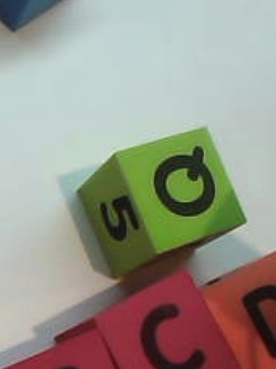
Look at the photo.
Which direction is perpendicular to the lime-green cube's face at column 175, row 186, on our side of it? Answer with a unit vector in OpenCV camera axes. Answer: (0.42, -0.33, -0.85)
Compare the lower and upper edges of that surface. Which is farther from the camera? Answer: Upper
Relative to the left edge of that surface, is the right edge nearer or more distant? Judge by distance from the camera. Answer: More distant
